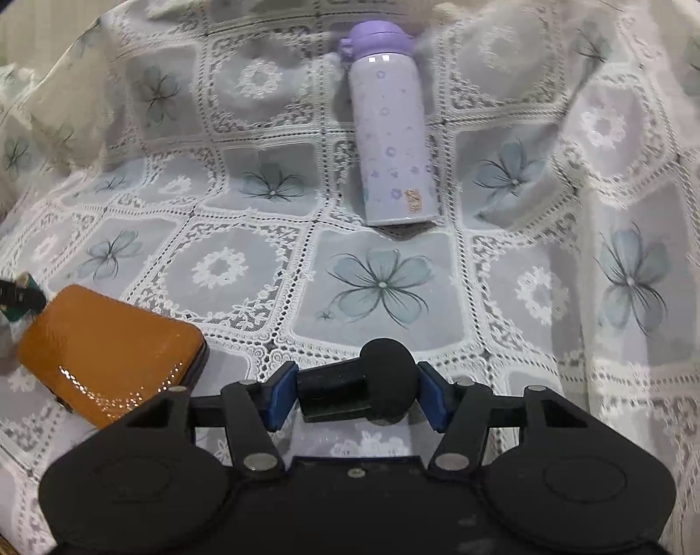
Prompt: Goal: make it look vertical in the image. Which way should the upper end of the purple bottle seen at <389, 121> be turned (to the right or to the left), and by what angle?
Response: Turn it right by 7°

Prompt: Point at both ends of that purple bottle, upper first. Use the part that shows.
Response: <374, 19> and <401, 225>

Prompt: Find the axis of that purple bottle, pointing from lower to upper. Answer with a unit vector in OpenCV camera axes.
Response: x=-0.11, y=-0.98, z=-0.18

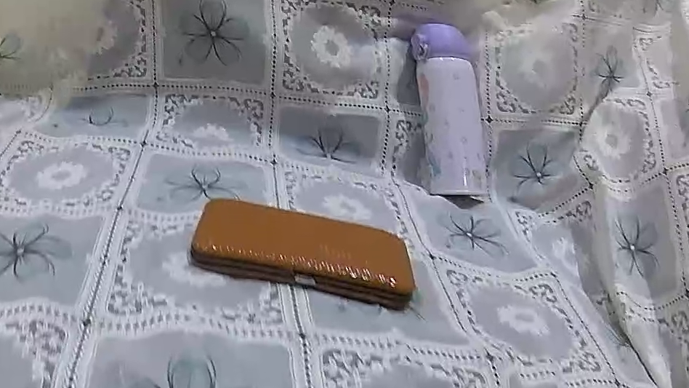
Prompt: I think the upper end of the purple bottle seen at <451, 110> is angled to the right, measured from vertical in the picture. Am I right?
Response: Nope

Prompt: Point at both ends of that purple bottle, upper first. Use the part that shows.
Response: <436, 22> and <462, 200>

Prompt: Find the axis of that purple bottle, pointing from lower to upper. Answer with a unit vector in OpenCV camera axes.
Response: x=-0.08, y=-1.00, z=0.04

